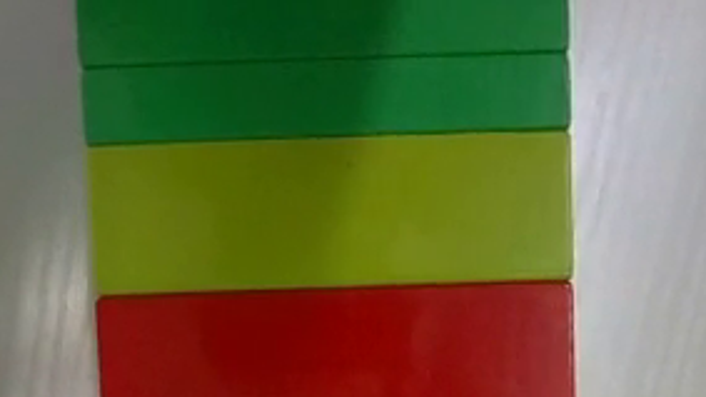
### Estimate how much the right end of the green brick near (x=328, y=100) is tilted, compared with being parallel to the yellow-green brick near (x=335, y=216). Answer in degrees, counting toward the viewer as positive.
0

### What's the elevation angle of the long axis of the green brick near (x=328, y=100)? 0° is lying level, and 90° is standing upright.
18°

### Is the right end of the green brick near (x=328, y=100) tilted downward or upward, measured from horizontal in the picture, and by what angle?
2° up

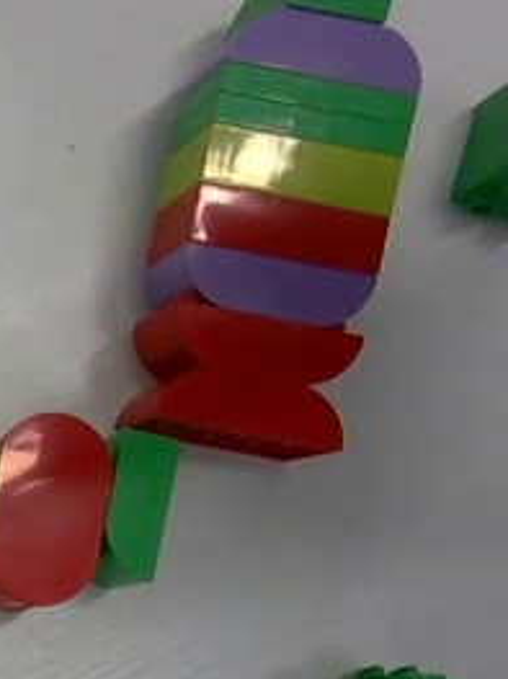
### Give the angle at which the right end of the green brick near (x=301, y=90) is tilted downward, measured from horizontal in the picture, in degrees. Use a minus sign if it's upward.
10

